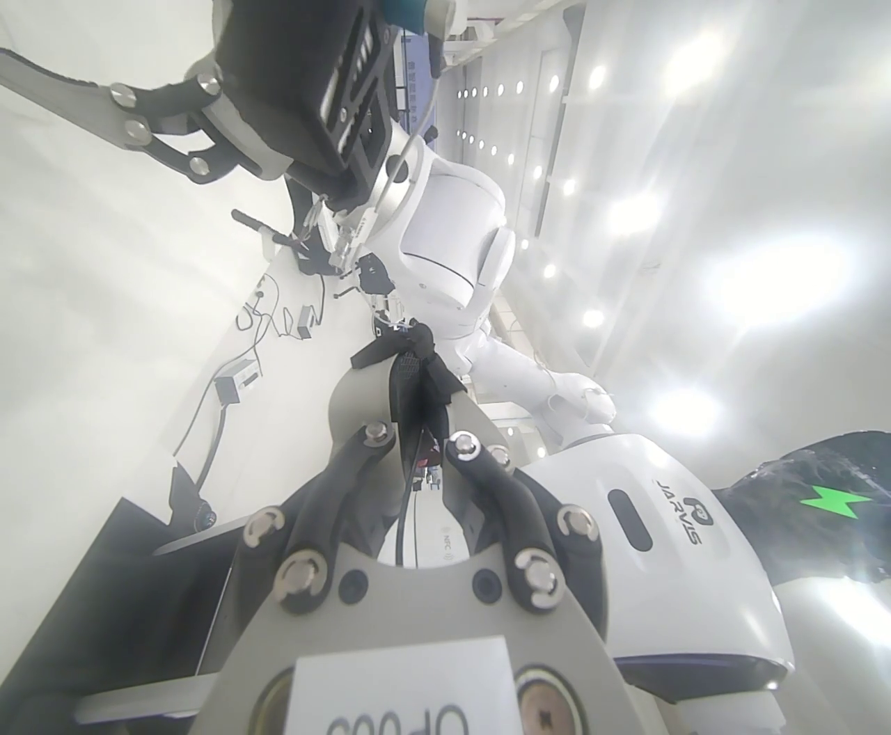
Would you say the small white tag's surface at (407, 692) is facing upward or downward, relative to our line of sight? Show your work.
Normal (right, down, forward): [0.03, -0.83, -0.56]
Result: Up

